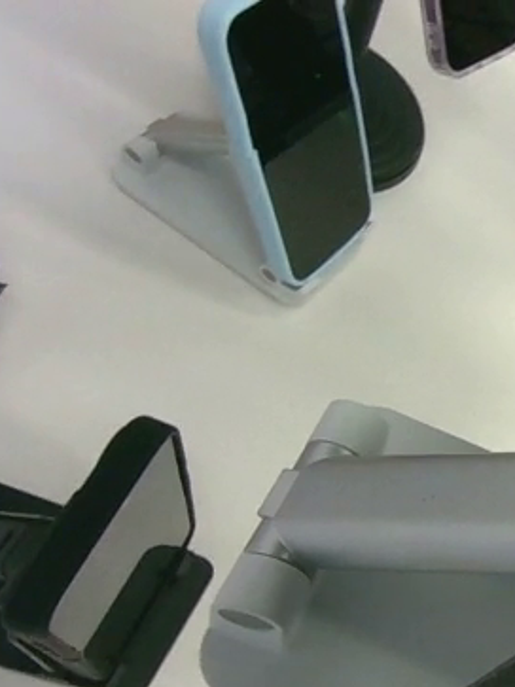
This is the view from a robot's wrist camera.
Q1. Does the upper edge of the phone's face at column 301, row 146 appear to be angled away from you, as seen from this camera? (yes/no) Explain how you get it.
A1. Normal (right, down, forward): (0.77, 0.36, -0.52)
Result: no

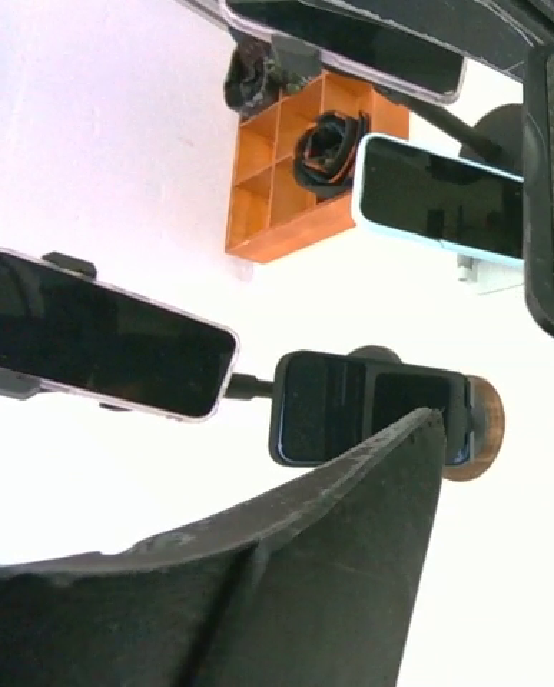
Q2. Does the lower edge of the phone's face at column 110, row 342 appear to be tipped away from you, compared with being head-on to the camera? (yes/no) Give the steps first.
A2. Normal (right, down, forward): (0.33, -0.21, -0.92)
Result: no

